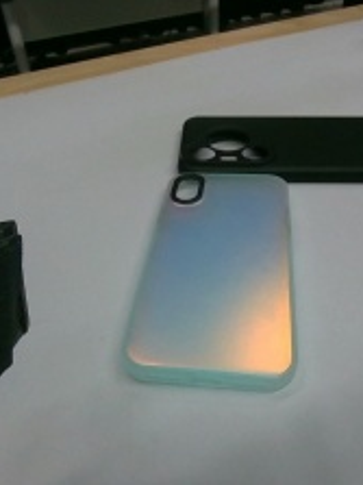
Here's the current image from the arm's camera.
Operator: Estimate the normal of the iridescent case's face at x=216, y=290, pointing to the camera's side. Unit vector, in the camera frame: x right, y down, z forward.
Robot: [-0.04, -0.73, -0.68]
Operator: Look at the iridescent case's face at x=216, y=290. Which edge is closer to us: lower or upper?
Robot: Lower.
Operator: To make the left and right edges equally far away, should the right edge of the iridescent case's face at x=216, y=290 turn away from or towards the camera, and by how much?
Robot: 0°.
